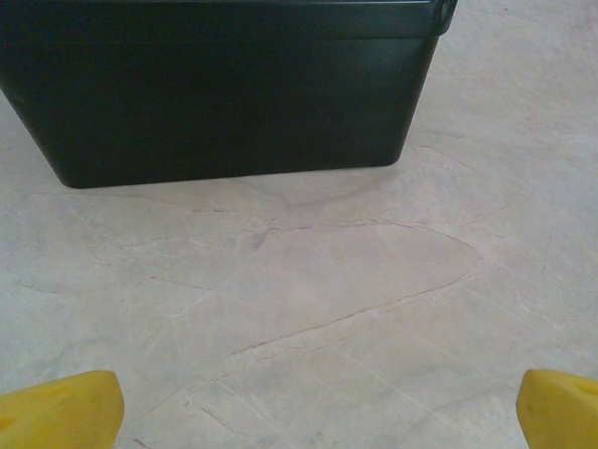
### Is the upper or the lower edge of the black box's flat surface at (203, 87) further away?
lower

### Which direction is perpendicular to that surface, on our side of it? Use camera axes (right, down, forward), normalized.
x=0.14, y=0.79, z=-0.60

